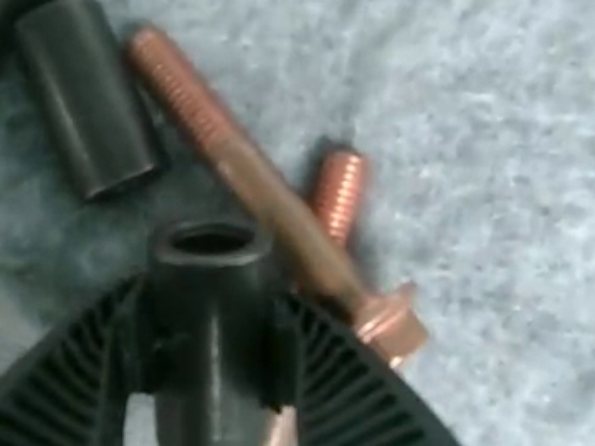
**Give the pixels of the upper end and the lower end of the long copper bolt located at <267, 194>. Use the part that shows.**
<135, 32> and <402, 360>

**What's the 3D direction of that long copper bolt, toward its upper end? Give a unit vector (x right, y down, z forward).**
x=-0.63, y=-0.77, z=0.10

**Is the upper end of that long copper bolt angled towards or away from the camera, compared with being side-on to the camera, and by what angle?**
Away by 10°

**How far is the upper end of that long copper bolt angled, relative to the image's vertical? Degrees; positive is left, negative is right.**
39

